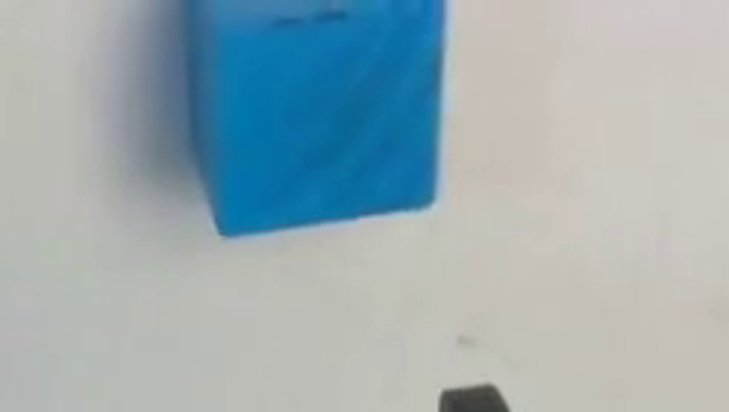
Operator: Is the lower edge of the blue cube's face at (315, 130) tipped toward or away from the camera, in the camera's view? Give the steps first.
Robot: Normal (right, down, forward): [0.19, 0.42, -0.89]
Result: away
